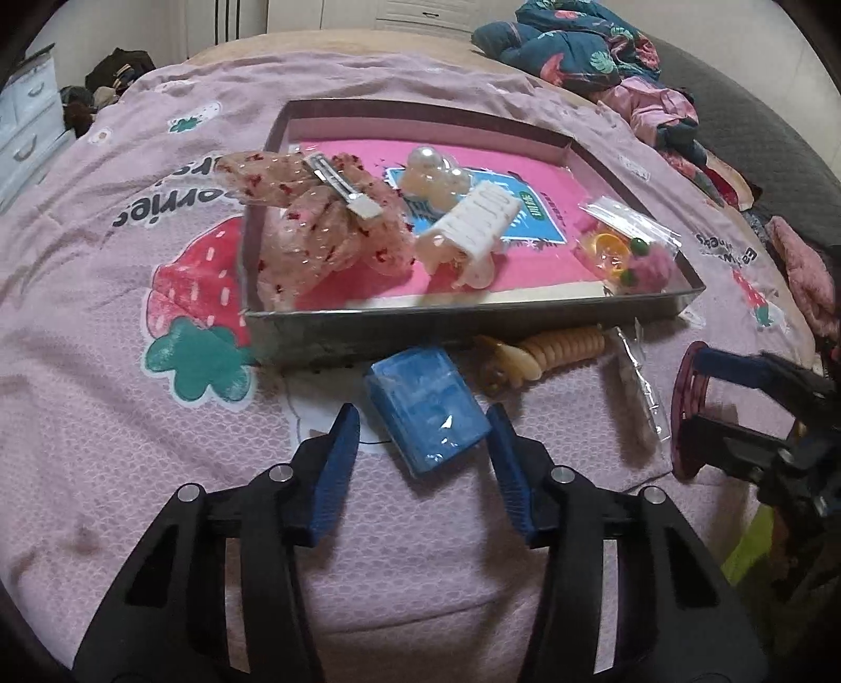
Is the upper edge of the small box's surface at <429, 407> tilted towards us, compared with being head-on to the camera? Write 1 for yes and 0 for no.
0

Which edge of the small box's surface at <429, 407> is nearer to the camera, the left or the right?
the left edge

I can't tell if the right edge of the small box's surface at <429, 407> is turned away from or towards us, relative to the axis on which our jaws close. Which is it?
away

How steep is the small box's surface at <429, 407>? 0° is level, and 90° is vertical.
7 degrees

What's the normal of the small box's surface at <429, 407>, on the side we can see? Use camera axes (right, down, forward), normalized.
x=0.16, y=-0.42, z=-0.89

